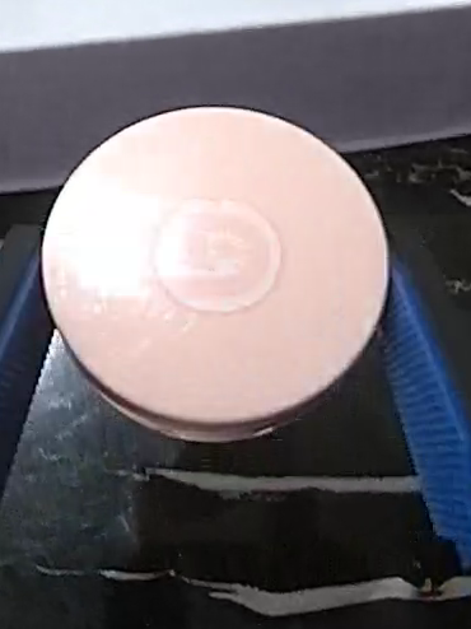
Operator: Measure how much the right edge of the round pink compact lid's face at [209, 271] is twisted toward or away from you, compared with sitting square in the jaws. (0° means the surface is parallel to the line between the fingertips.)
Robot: away by 2 degrees
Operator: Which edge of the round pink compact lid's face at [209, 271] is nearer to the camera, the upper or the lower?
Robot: lower
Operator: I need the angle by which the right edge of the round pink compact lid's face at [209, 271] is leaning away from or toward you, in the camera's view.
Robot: away by 2 degrees
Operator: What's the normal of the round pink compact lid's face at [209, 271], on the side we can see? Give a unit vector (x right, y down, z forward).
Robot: [0.07, -0.28, -0.96]
